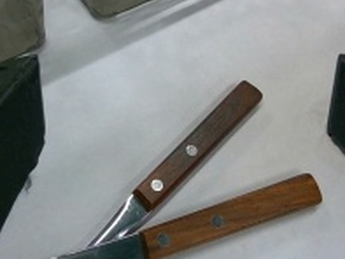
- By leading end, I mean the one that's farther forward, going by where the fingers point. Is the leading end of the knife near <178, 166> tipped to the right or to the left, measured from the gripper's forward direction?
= to the right
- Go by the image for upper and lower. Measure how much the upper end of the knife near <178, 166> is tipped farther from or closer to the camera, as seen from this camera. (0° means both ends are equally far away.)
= farther from the camera by 21°
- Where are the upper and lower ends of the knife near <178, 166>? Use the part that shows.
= <255, 87> and <93, 251>
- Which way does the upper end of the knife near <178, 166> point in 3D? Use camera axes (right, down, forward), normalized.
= x=0.68, y=-0.63, z=0.38
